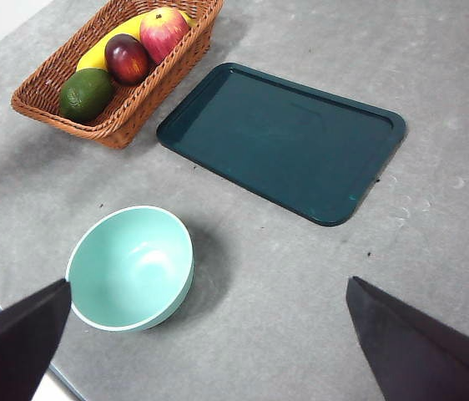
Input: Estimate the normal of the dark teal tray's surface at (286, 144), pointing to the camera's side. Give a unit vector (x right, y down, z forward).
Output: (-0.17, -0.54, -0.82)
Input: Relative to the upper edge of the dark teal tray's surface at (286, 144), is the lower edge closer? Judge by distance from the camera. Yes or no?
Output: yes
